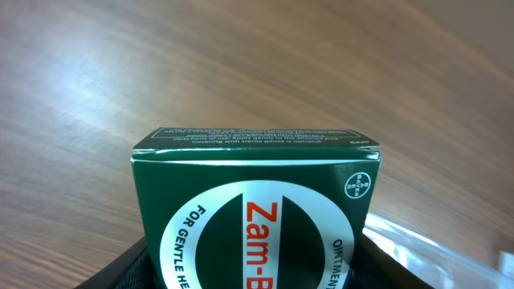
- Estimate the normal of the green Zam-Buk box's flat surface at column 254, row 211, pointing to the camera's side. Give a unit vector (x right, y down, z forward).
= (0.04, 0.31, -0.95)
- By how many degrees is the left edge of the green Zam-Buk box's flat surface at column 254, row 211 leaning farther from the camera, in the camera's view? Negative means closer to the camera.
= -2
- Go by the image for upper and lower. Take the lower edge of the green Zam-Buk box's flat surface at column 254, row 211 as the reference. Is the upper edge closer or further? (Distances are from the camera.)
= closer
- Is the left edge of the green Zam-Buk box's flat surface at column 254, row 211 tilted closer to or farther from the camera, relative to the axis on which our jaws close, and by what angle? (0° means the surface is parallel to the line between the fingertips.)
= closer to the camera by 3 degrees
